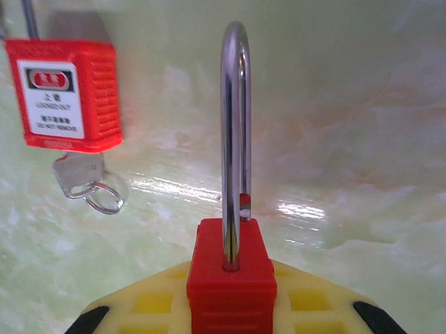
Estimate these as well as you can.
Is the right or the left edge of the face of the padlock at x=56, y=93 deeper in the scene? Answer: The left edge
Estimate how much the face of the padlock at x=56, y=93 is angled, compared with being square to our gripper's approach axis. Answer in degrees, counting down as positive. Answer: -6
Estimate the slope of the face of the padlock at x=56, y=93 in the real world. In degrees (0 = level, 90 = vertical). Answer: 2 deg
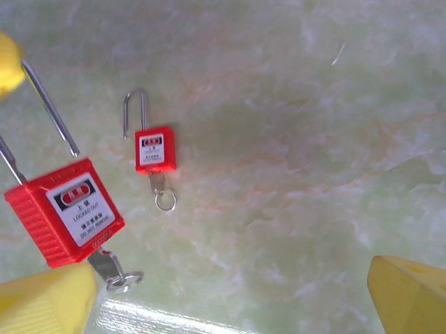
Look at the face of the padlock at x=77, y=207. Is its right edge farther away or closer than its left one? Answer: Farther away
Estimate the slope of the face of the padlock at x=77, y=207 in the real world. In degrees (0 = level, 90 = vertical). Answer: 72 deg
